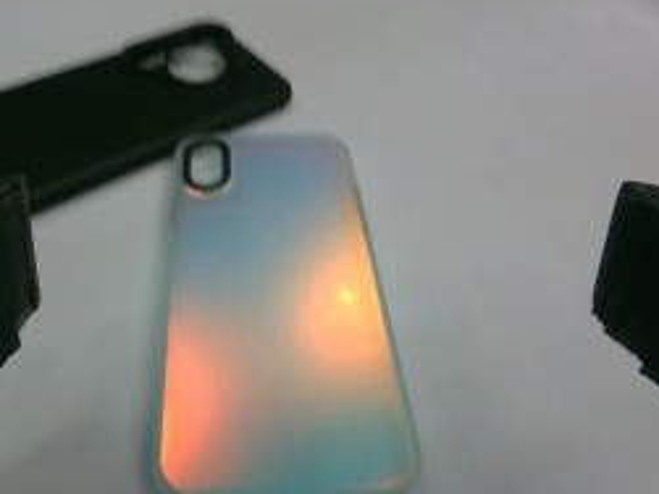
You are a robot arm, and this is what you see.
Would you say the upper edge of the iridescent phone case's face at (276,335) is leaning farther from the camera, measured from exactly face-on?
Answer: yes
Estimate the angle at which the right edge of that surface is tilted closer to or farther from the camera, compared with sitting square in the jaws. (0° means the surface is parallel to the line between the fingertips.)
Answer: 3 deg farther
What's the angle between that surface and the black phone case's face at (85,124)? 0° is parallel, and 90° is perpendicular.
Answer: 2 deg
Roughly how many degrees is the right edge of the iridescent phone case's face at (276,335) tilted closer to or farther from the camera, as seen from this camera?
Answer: 5 deg farther
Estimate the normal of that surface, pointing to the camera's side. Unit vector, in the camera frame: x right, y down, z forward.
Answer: [0.14, -0.61, -0.78]
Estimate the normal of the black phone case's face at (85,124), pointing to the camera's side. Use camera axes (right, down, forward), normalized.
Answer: [0.16, -0.59, -0.79]
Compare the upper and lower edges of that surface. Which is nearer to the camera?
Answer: lower
